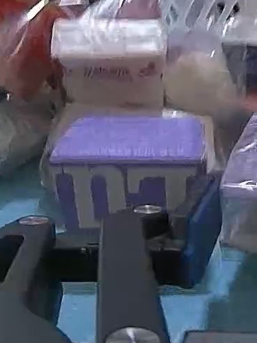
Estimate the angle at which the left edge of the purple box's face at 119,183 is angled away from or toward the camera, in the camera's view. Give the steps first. Normal (right, down, forward): [-0.16, 0.35, -0.92]
Result: away by 11 deg
